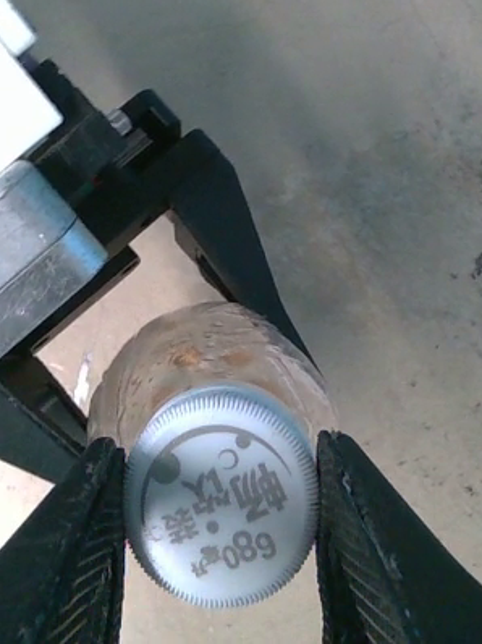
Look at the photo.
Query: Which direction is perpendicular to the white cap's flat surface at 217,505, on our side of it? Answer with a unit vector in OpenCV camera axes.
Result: (0.05, 0.04, -1.00)
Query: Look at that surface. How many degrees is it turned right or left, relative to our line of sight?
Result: 1 deg right
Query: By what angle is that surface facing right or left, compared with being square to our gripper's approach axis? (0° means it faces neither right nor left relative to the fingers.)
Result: 2 deg right
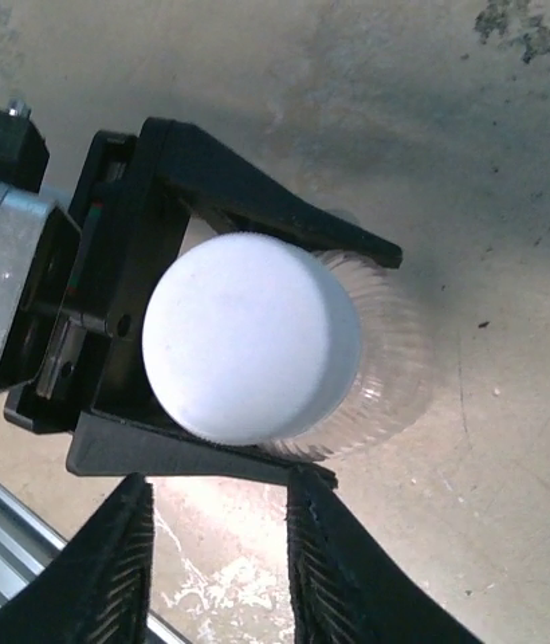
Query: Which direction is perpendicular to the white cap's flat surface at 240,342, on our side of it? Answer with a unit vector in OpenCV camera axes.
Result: (-0.23, -0.11, -0.97)
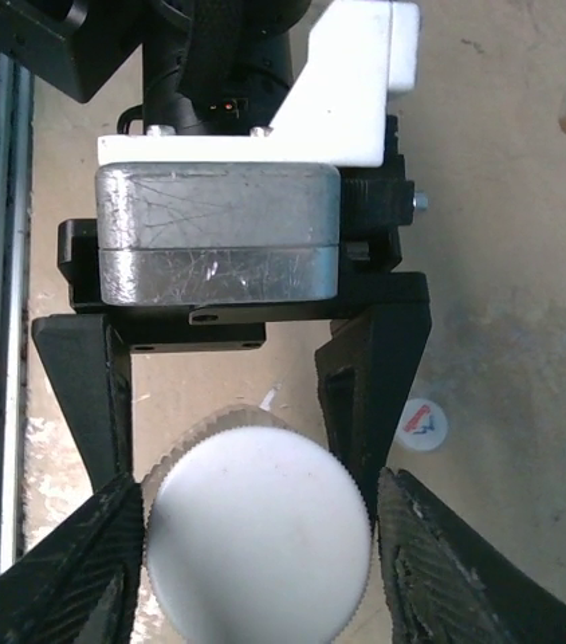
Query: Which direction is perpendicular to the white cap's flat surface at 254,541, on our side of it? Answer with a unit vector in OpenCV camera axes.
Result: (0.11, -0.23, -0.97)
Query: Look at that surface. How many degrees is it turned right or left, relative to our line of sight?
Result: 3 deg right
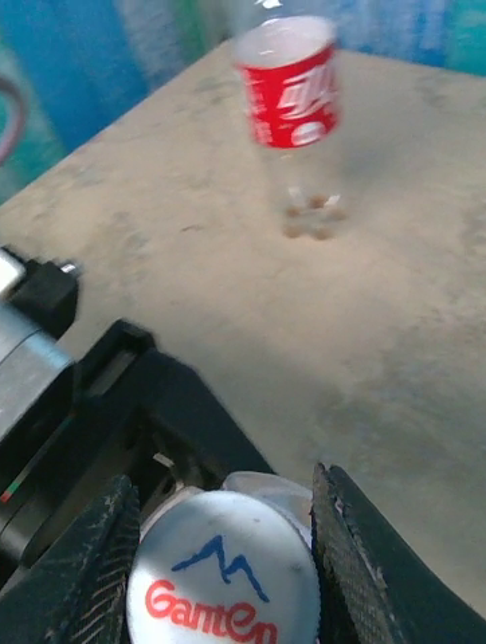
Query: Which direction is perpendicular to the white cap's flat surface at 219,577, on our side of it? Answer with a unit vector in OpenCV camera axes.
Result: (-0.01, -0.60, -0.80)
